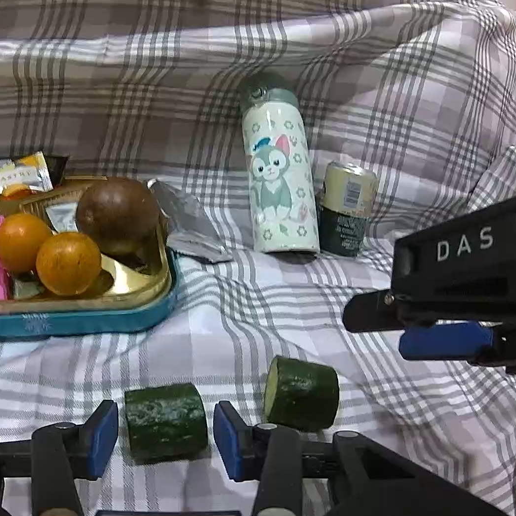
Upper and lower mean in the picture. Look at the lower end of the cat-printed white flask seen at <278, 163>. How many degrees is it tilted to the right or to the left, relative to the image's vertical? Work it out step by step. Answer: Ends: lower <286, 254>; upper <264, 73>
Result: Right by 7°
